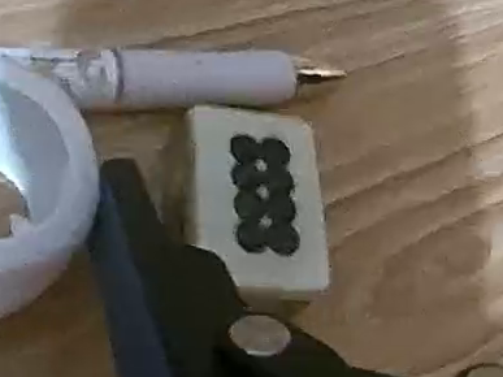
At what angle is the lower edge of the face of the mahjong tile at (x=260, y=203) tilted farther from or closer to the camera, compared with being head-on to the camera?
29 degrees closer to the camera
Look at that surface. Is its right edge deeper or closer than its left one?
Deeper
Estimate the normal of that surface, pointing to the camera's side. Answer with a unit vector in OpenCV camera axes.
x=0.43, y=-0.45, z=-0.78
